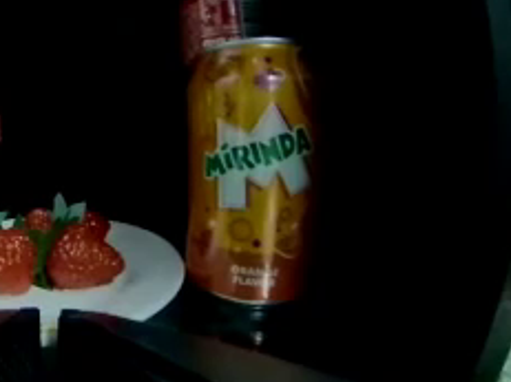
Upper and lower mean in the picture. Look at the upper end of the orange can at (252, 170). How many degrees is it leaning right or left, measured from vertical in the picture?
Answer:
right by 3°
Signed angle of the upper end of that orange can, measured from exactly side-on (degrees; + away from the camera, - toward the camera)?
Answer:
-7
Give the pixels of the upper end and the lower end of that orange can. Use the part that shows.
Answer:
(252, 38) and (237, 302)
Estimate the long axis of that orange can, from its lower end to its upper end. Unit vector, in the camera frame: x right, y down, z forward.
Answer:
x=0.07, y=-0.98, z=-0.17
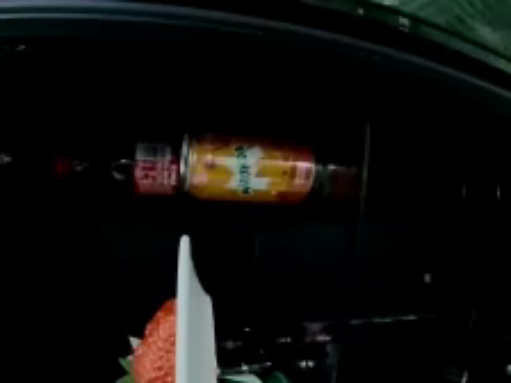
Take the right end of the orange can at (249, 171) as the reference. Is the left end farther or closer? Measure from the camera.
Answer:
closer
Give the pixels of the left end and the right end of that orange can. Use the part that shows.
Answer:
(184, 166) and (316, 177)
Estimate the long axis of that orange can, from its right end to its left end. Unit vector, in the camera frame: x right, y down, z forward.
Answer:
x=-0.95, y=-0.08, z=-0.29
